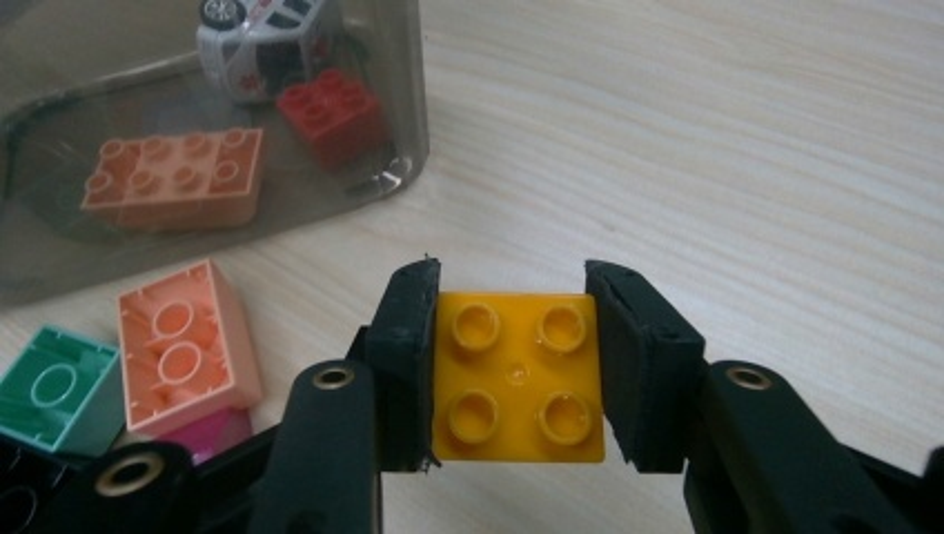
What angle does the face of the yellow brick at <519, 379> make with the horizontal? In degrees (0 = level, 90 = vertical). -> 10°
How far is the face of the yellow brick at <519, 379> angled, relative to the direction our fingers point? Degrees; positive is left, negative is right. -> 0
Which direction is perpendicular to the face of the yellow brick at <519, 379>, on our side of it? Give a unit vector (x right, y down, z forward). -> [0.00, -0.32, -0.95]
